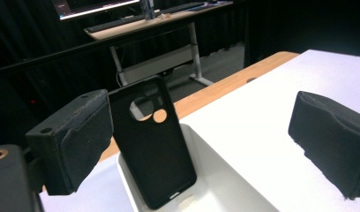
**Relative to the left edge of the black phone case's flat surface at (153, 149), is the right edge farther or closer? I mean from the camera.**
Farther

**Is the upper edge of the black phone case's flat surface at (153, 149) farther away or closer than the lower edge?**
Closer

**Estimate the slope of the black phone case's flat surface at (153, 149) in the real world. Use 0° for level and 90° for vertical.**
75 deg

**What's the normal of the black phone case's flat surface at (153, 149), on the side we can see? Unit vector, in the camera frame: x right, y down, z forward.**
(0.43, 0.16, -0.89)

